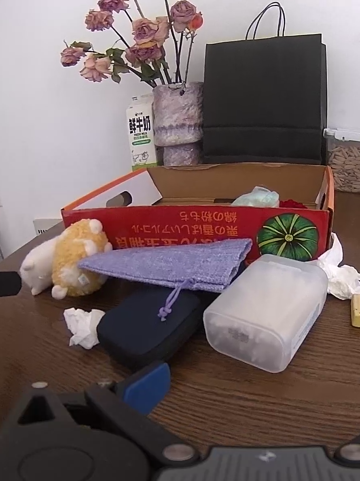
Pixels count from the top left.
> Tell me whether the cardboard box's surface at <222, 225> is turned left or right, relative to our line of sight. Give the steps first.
Normal (right, down, forward): (-0.39, 0.47, -0.79)
Result: Left.
